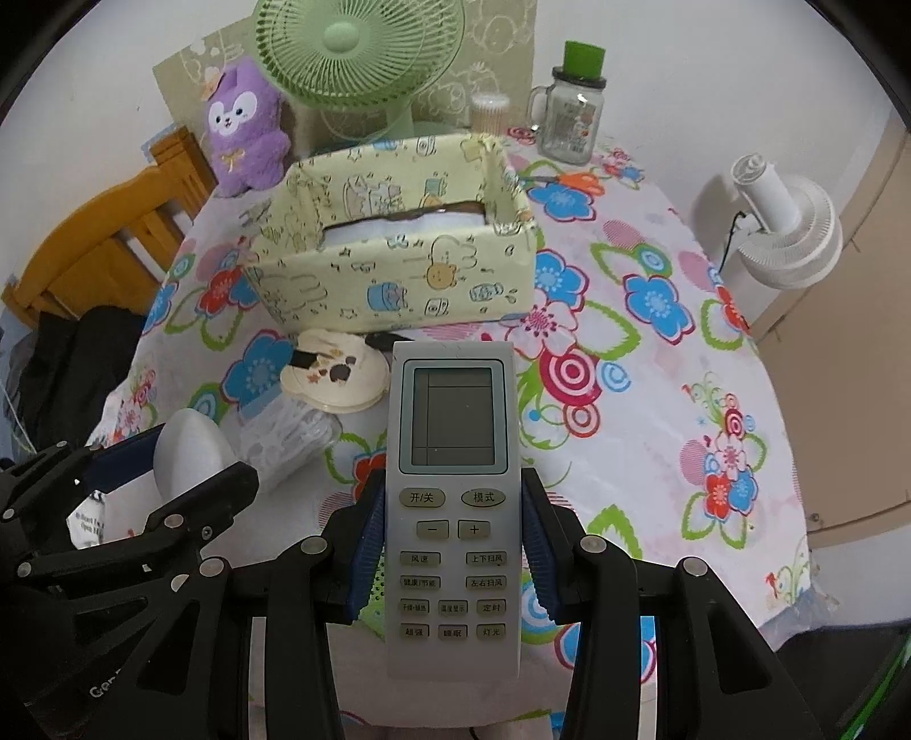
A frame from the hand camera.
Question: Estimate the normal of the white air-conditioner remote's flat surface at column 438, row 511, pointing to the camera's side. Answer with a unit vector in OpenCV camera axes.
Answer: x=-0.01, y=-0.40, z=-0.92

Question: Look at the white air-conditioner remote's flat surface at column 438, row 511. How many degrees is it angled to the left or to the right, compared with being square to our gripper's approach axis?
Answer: To the left by 2°

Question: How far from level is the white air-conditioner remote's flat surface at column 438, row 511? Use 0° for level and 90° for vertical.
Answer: 4°

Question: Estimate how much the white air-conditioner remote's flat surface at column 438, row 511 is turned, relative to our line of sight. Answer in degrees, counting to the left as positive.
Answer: 3

